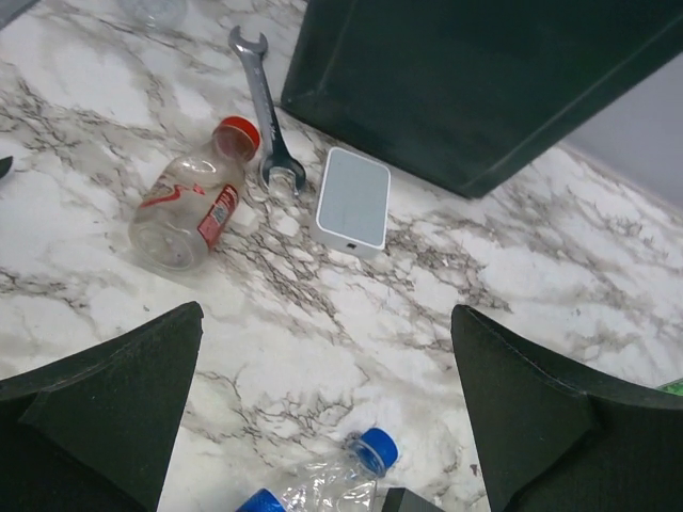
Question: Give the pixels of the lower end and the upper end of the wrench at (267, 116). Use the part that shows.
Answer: (288, 198) and (242, 24)

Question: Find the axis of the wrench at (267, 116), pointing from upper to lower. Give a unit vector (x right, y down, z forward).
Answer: (0.27, 0.89, -0.37)

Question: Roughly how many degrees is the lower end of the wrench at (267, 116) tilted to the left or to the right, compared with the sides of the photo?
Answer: to the right by 15 degrees

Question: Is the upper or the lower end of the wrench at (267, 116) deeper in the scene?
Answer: the upper end

